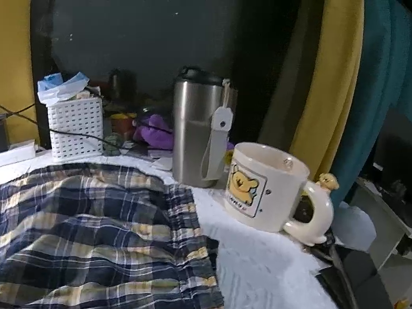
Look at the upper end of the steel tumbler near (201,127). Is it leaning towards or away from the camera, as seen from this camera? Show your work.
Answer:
Ends: upper (204,67); lower (197,187)
Axis, lower to upper (right, down, forward): [0.10, -0.95, -0.29]
Result: Towards.
